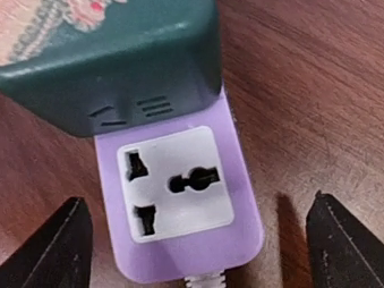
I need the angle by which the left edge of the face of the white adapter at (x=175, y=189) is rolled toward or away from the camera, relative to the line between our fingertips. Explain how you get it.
Normal (right, down, forward): x=-0.17, y=-0.21, z=-0.96
Line between the fingertips: x=1.00, y=-0.01, z=-0.02
Result: 8 degrees away.
